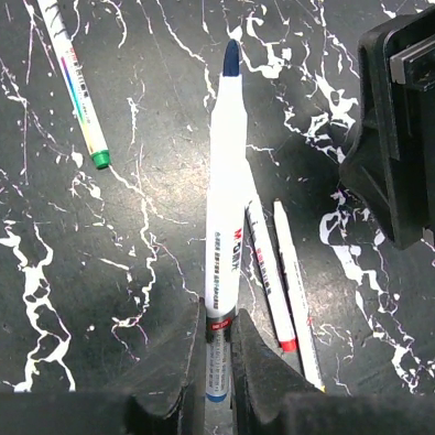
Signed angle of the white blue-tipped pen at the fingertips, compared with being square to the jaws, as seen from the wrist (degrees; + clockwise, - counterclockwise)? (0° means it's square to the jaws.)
3
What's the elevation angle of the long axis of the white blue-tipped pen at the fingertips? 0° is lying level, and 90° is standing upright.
37 deg
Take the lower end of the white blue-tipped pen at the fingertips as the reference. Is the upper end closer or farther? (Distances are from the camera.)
closer
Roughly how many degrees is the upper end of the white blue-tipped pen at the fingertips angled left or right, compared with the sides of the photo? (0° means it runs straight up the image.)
right by 3 deg
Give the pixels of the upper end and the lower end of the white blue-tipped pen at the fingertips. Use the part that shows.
(x=234, y=40) and (x=215, y=401)
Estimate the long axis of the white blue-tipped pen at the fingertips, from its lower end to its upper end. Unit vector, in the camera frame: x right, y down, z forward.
x=0.03, y=-0.83, z=-0.55
